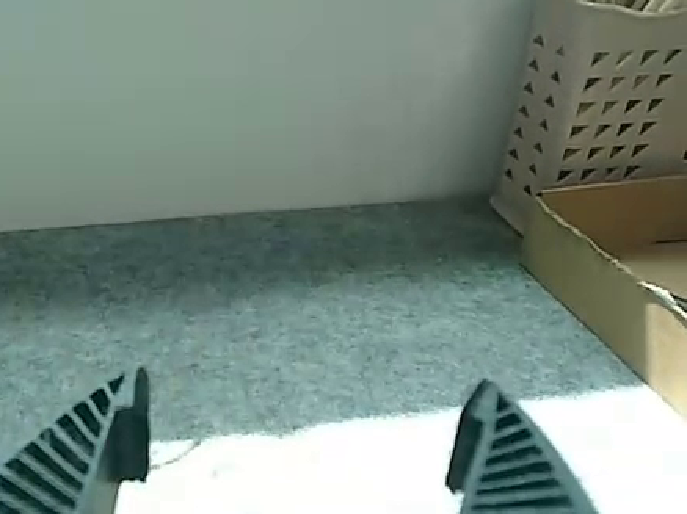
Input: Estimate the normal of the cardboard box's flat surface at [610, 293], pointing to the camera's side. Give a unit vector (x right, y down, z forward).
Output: [-0.92, 0.00, -0.39]
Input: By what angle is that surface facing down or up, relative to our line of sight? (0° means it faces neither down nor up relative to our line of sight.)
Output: down by 2°
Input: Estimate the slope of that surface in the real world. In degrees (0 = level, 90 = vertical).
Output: 84°
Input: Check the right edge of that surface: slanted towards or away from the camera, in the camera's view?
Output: towards the camera
